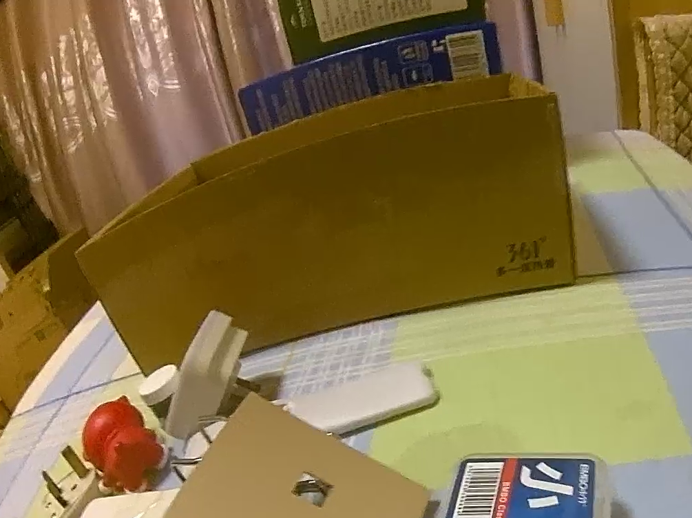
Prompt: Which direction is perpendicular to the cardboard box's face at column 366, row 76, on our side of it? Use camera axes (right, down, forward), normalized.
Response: (-0.24, 0.43, -0.87)

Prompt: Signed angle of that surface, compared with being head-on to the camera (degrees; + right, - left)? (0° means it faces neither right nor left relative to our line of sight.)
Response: -14

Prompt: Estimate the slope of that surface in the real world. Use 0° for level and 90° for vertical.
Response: 89 deg

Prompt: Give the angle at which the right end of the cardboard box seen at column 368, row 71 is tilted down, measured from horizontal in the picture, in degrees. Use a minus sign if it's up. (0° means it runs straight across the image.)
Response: -16

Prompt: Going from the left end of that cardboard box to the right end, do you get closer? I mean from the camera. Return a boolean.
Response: True

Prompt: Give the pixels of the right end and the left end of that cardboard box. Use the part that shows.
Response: column 498, row 44 and column 244, row 115

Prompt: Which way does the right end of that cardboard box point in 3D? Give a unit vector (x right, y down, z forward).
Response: (0.91, -0.20, -0.35)

